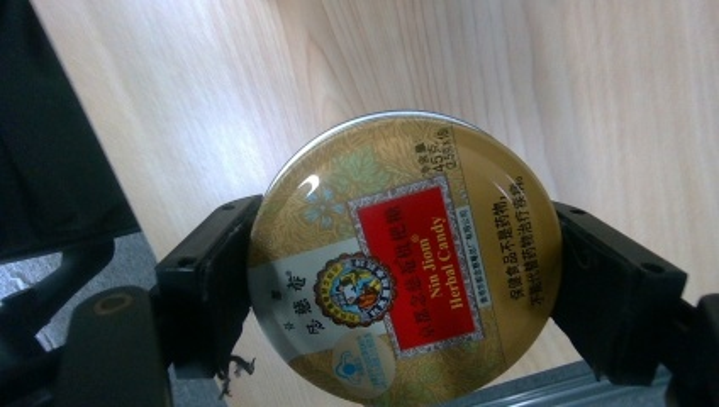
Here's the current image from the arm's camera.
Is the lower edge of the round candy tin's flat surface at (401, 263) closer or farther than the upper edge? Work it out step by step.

Normal (right, down, forward): [0.01, 0.21, -0.98]
Result: farther

